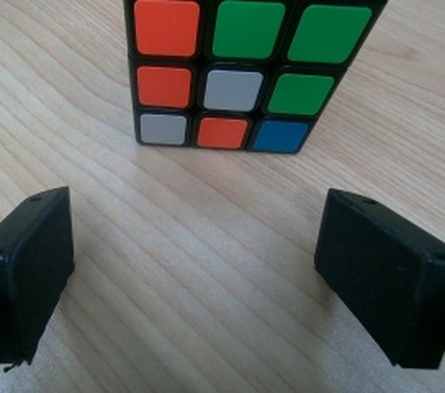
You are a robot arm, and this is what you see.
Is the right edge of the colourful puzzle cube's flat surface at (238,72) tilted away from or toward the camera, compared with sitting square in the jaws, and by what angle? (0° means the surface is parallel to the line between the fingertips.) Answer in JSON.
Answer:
{"direction": "toward", "degrees": 4}
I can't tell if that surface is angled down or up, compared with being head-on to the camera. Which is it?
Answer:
down
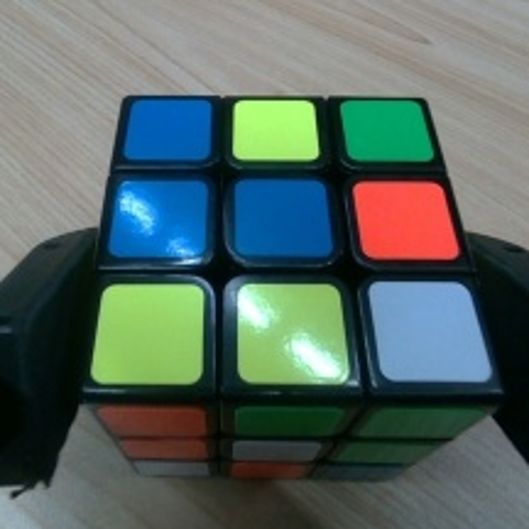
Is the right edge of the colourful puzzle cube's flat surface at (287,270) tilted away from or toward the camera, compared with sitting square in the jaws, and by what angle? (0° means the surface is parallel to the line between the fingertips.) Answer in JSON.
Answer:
{"direction": "toward", "degrees": 2}
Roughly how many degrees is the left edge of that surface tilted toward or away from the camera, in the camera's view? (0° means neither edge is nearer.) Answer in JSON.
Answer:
{"direction": "toward", "degrees": 5}
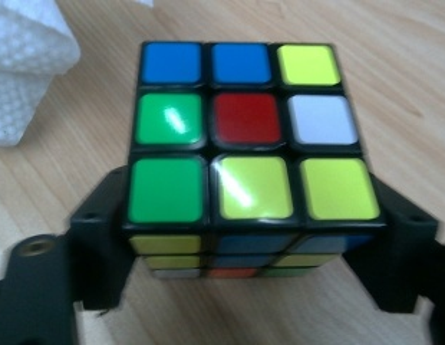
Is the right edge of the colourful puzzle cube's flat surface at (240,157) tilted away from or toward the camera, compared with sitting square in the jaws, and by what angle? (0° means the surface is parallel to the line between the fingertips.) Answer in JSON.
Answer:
{"direction": "away", "degrees": 1}
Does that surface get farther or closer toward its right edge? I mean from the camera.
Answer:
farther
